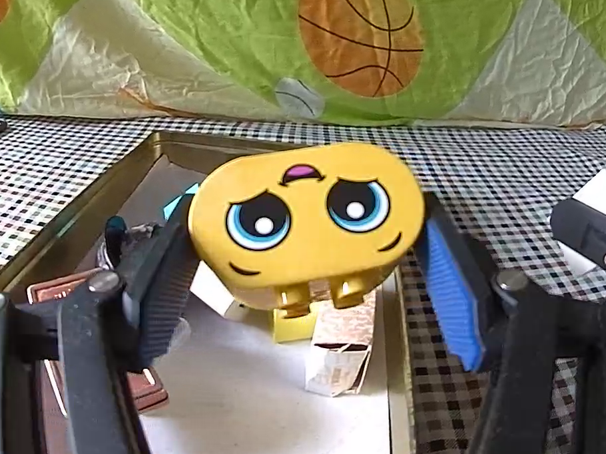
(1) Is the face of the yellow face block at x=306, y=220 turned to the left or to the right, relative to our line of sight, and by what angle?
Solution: 2° right
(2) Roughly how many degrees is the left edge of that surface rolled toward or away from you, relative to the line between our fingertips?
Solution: 1° toward
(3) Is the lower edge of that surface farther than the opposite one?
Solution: no
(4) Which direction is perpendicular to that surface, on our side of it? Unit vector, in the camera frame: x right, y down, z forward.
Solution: x=0.03, y=-0.35, z=-0.94
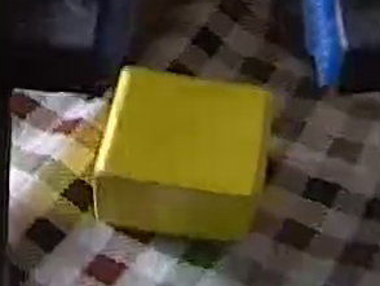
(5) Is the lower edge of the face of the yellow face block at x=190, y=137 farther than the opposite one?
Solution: no
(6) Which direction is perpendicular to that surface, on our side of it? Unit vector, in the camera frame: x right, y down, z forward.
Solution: x=0.07, y=-0.50, z=-0.86
